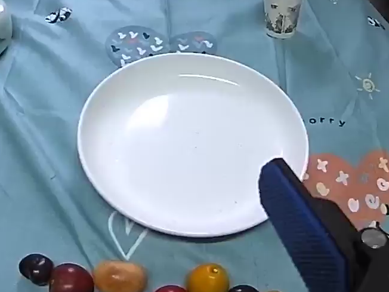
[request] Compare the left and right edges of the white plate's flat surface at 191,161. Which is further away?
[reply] right
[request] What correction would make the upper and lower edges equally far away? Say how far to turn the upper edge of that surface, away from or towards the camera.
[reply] turn it 35 deg towards the camera
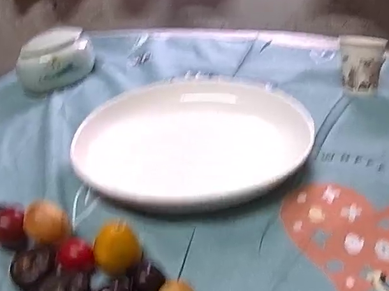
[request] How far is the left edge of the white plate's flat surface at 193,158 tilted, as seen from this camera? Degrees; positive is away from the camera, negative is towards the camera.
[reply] 8
